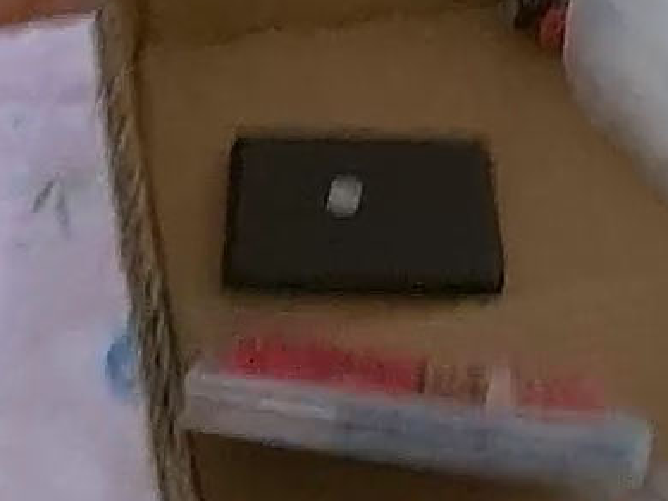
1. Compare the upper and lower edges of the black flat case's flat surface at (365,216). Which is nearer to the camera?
lower
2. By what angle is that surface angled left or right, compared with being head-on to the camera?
5 deg right
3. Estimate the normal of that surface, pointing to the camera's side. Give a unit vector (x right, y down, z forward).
[0.05, -0.62, -0.78]
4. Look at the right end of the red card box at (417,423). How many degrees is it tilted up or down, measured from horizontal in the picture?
10 deg down
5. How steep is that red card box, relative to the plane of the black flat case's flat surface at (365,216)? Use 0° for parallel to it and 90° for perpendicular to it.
7 deg
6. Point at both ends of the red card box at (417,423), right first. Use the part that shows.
(652,463) and (183,377)
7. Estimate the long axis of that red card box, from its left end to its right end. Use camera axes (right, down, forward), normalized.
[0.96, 0.16, -0.21]
